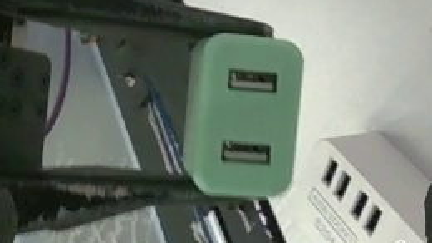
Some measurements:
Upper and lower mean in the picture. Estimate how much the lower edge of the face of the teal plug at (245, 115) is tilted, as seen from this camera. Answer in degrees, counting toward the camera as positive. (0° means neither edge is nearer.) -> -5
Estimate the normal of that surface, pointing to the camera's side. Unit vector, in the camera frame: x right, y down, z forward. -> x=-0.01, y=0.10, z=-1.00
